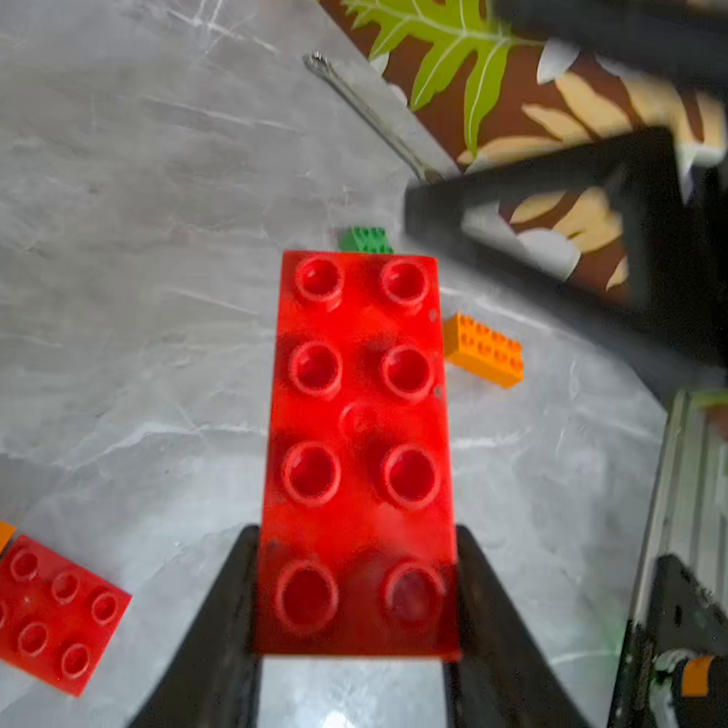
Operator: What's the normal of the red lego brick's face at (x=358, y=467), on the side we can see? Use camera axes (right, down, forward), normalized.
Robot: (0.13, -0.28, -0.95)
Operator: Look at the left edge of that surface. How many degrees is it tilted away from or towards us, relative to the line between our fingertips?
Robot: 6° towards
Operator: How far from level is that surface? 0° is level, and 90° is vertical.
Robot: 27°
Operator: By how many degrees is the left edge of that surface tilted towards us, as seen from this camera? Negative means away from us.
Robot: 7
